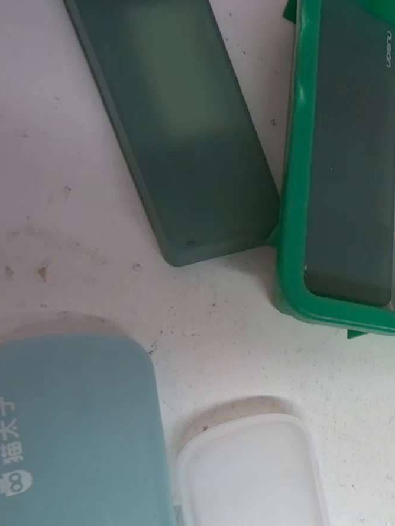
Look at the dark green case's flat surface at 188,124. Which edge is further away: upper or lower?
Upper.
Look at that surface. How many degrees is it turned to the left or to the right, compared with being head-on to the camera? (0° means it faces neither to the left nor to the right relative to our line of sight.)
Right by 2 degrees.
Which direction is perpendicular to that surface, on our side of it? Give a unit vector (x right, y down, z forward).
x=0.01, y=-0.29, z=-0.96
